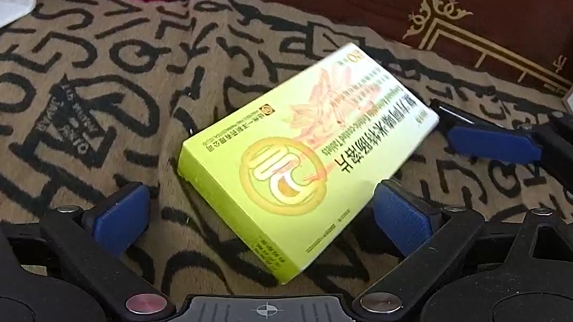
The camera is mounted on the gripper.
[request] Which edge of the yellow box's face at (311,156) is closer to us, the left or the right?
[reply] The left edge.
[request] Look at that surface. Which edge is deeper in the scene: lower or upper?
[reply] The upper edge.
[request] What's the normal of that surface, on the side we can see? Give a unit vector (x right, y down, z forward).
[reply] (0.29, -0.50, -0.81)
